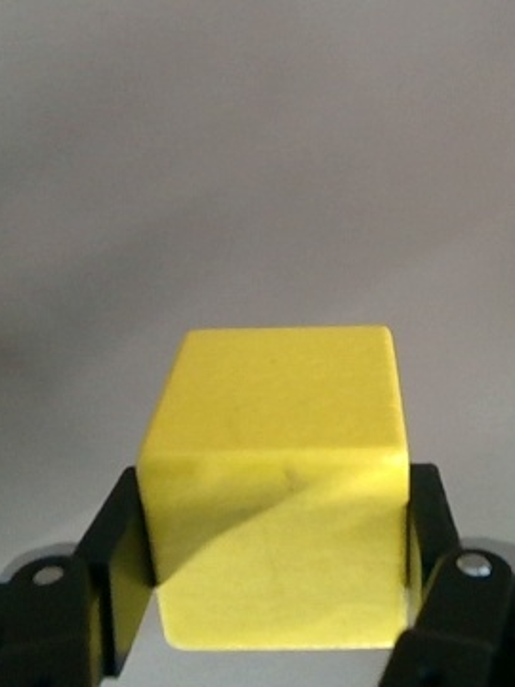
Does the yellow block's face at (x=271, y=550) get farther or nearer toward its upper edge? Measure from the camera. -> Nearer
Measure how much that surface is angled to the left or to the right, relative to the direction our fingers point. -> Left by 1°
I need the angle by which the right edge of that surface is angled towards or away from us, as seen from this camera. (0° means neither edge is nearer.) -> Towards by 5°
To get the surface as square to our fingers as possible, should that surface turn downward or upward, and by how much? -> Turn it up by 12°
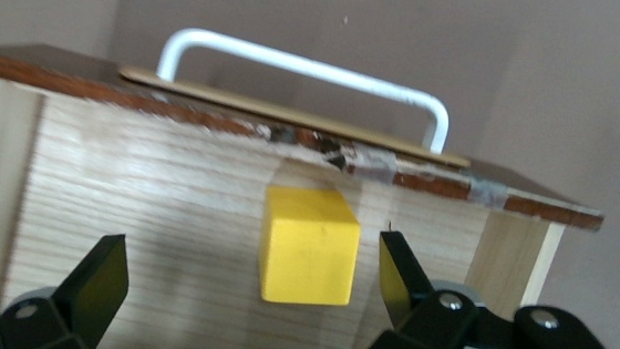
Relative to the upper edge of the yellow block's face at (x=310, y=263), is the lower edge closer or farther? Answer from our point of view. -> Farther
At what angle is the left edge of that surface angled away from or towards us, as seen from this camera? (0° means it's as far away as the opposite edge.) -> Towards by 6°
